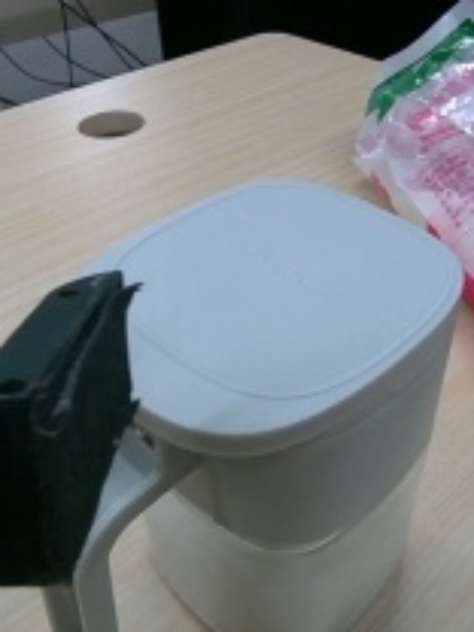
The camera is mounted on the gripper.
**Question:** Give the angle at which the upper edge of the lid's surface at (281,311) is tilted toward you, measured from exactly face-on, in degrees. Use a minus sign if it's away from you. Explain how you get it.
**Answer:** Normal (right, down, forward): [-0.05, -0.74, -0.67]
Result: -48

